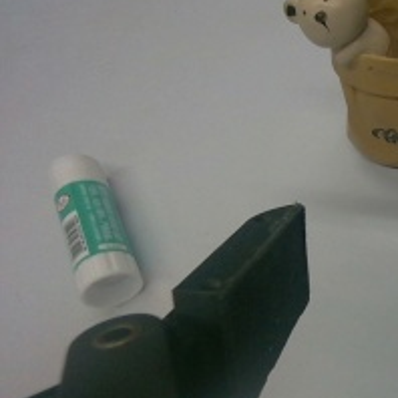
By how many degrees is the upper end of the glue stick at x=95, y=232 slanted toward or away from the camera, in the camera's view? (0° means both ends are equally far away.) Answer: Away from the camera by 45°
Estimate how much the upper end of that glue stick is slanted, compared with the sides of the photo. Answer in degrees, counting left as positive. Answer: 18
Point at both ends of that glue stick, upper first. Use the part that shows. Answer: x=70, y=156 and x=118, y=304
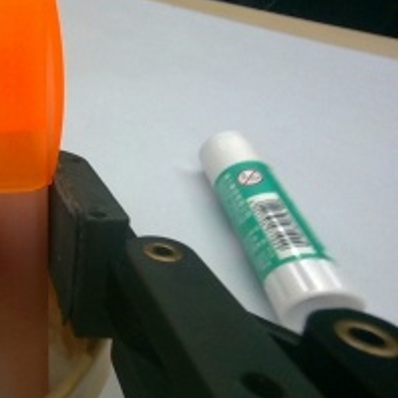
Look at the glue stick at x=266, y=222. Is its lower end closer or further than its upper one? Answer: Closer
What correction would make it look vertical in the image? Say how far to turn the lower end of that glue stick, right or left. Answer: Turn it left by 30°
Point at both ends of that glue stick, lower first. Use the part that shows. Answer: x=324, y=325 and x=217, y=135
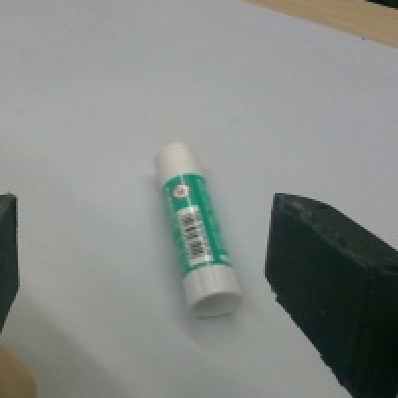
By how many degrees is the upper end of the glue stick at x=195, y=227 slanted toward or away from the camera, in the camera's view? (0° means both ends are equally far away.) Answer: Away from the camera by 34°
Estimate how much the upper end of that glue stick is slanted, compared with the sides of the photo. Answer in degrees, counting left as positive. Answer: 15
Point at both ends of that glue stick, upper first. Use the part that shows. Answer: x=171, y=143 and x=219, y=315
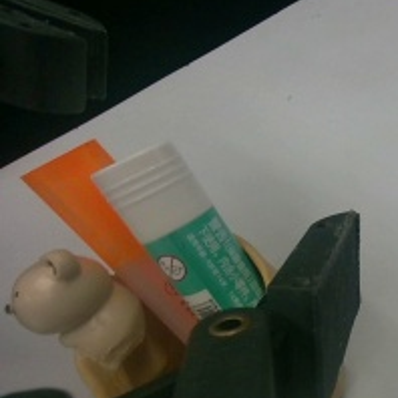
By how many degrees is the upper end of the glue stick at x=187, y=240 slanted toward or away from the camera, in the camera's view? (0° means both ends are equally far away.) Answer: Toward the camera by 6°
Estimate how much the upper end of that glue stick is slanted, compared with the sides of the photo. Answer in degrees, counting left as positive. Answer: 34
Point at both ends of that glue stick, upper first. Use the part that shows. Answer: x=132, y=156 and x=237, y=316
